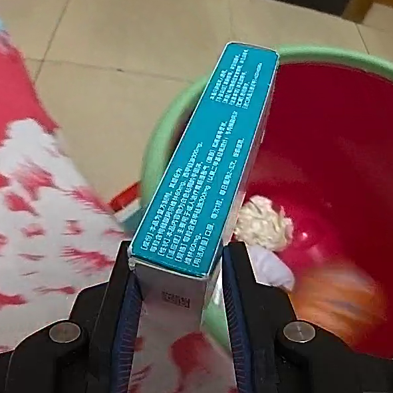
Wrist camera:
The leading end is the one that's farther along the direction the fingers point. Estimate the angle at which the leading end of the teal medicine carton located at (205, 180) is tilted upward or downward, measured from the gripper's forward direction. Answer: up by 39°
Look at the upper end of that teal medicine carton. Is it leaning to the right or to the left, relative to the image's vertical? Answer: right
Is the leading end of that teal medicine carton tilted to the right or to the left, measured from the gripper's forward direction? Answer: right
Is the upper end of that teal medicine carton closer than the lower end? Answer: nope
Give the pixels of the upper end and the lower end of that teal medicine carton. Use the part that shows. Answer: (254, 44) and (153, 315)
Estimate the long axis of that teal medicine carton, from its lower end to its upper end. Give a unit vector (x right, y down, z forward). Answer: (0.31, -0.82, 0.47)
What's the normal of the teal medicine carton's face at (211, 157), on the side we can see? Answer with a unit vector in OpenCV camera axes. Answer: (0.03, -0.52, -0.85)
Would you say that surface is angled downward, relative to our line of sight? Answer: nope
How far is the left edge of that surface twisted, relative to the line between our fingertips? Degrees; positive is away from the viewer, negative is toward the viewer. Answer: 0
